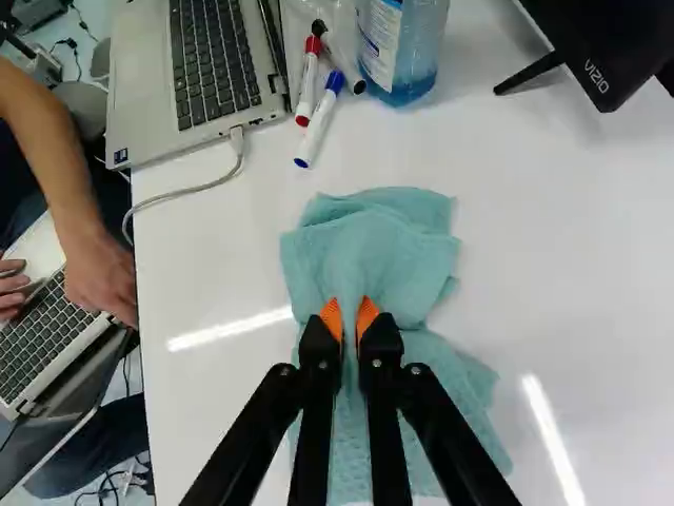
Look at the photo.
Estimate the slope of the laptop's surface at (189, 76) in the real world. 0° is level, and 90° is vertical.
1 degree.
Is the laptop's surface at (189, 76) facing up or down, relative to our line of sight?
Up.
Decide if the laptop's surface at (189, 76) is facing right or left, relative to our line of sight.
Left.
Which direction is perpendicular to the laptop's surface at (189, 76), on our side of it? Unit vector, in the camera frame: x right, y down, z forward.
(-0.14, -0.28, -0.95)
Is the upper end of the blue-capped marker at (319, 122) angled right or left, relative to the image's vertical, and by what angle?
Right by 23 degrees.
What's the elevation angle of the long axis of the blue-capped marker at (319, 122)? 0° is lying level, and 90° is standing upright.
2 degrees.
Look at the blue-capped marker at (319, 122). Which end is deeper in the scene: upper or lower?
The upper end.
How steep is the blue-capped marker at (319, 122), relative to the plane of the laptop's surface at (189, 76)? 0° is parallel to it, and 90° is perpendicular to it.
1 degree.
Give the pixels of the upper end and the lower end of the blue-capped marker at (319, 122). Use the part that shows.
(340, 71) and (300, 166)
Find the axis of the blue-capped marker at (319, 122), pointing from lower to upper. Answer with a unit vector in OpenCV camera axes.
(0.33, -0.92, 0.20)
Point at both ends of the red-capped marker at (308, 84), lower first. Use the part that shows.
(303, 126) and (314, 35)
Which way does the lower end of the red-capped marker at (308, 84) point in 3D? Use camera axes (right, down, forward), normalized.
(-0.06, 0.96, -0.29)
